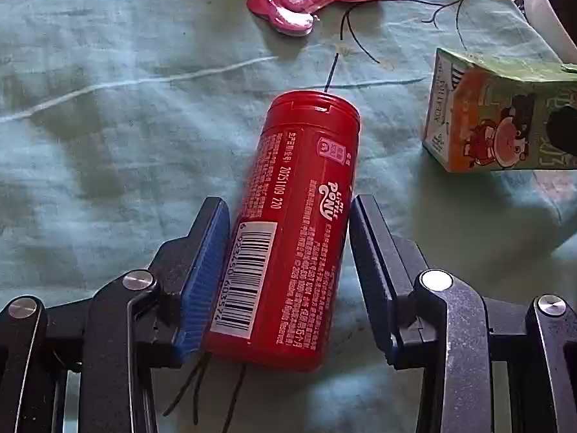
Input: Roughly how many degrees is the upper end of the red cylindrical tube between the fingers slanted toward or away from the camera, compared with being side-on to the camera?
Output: away from the camera by 23 degrees
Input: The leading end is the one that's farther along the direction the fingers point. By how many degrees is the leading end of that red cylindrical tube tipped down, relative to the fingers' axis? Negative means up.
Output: -36
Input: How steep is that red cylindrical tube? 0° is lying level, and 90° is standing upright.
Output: 1 degree
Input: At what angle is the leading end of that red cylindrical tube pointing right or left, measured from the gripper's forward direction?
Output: right by 16 degrees
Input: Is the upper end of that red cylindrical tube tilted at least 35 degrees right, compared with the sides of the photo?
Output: no
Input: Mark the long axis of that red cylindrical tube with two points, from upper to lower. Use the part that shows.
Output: (323, 92) and (256, 364)
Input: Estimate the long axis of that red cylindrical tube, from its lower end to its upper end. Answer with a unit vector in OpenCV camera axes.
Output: x=0.22, y=-0.90, z=0.38
